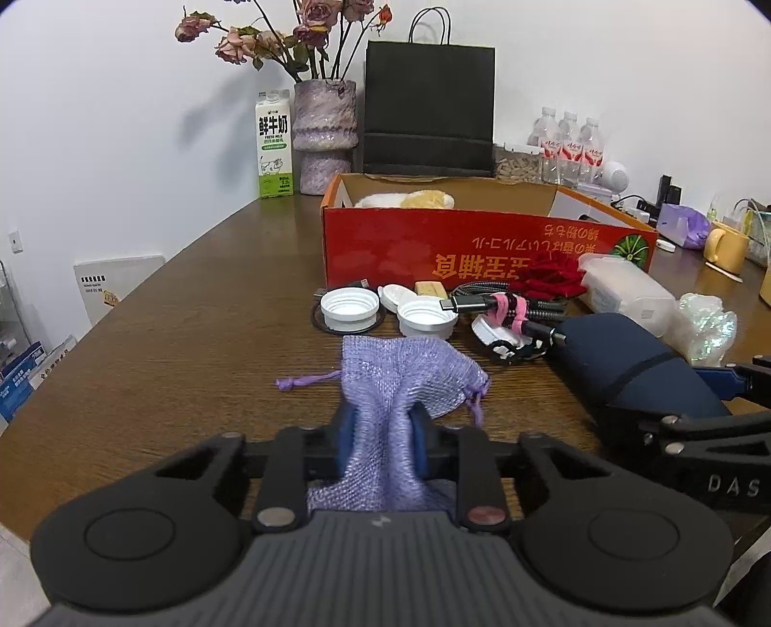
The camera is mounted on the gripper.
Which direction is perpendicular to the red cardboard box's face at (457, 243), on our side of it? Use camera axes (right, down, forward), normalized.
x=0.06, y=0.52, z=-0.85
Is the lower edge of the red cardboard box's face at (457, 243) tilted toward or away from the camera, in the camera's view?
Away.
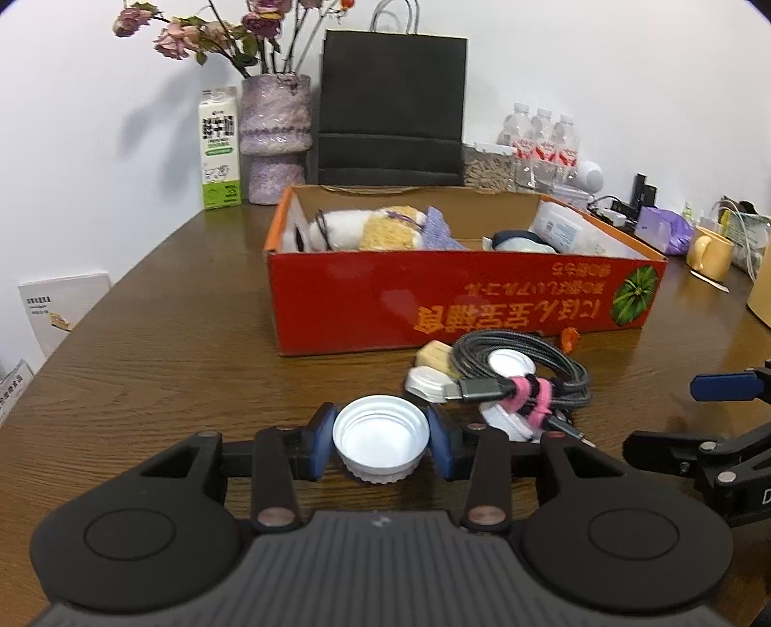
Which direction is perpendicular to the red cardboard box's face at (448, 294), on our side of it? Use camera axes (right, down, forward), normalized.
x=0.18, y=0.54, z=-0.82
